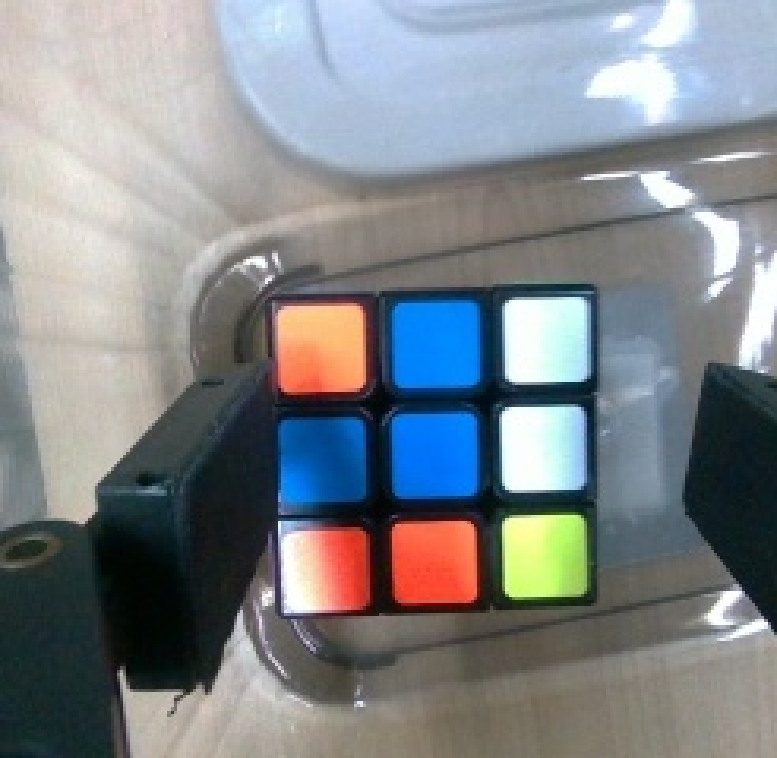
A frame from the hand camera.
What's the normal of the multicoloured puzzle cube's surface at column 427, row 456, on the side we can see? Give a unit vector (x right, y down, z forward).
(0.03, 0.03, -1.00)
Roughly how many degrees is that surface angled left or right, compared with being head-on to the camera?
5° right
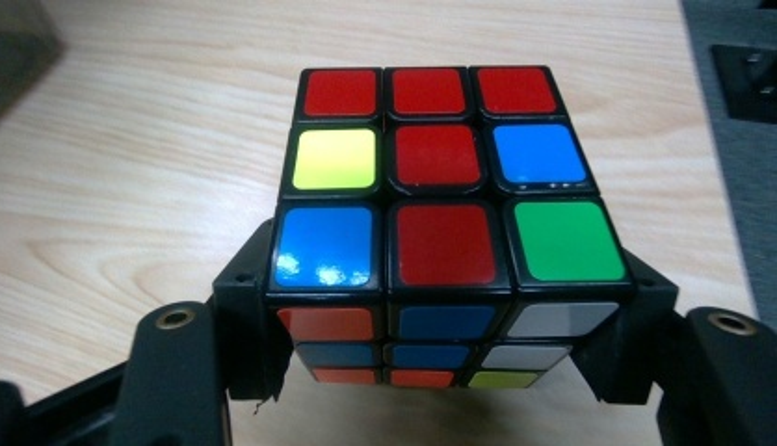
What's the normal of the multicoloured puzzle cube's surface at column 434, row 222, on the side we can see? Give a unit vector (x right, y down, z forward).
(-0.03, -0.50, -0.87)
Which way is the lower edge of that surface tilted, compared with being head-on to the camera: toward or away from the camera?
toward
